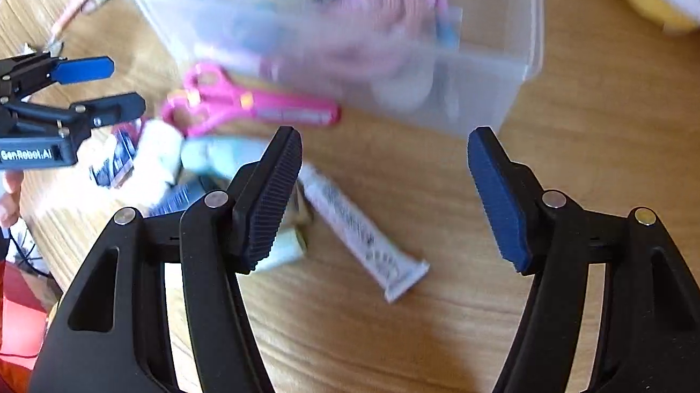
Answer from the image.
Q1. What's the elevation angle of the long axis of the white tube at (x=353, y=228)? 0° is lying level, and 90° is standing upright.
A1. 1 degree

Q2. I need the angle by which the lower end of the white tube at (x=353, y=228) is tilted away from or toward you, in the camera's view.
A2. 14 degrees toward

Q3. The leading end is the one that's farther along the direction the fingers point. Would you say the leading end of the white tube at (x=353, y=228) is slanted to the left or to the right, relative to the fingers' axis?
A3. Left

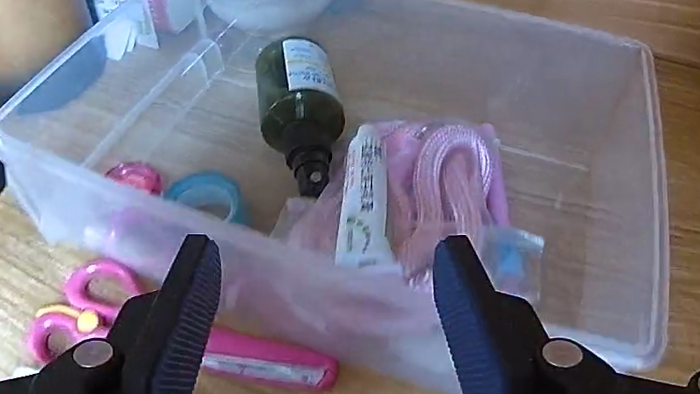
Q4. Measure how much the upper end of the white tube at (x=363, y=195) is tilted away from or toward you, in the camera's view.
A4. 50 degrees away

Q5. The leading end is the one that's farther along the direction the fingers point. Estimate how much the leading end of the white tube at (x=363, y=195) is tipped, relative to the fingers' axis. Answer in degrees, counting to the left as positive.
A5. -5

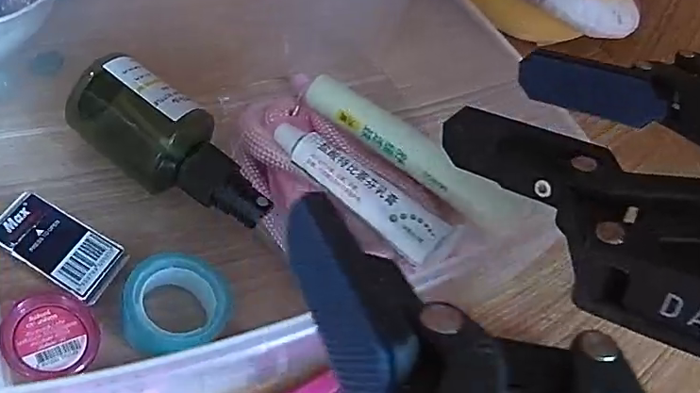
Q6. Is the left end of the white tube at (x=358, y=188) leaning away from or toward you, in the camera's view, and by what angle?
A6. 19 degrees away

